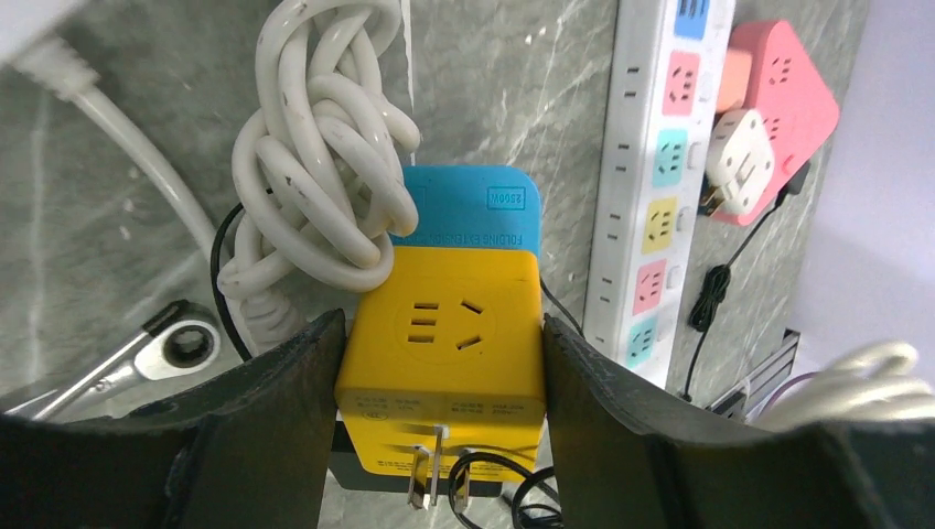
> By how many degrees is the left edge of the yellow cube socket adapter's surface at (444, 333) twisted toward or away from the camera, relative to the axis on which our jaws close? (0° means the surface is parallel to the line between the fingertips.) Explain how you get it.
Normal (right, down, forward): (-0.01, -0.69, -0.73)
Line between the fingertips: (1.00, 0.01, 0.00)
Result: away from the camera by 1 degree
